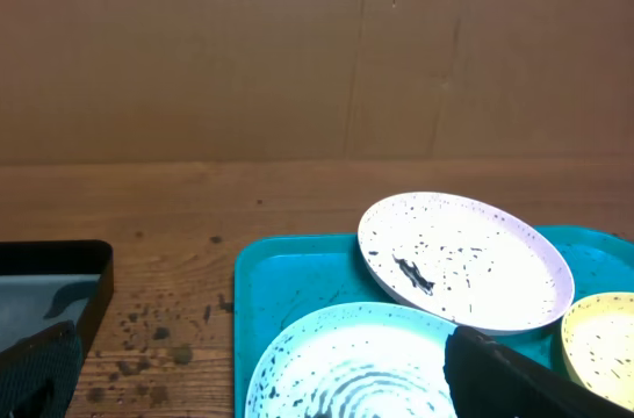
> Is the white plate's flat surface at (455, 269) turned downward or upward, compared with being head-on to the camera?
upward
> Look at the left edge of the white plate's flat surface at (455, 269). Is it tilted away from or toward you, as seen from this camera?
toward me
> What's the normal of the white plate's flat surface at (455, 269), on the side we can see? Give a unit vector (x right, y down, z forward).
x=0.08, y=-0.79, z=-0.60
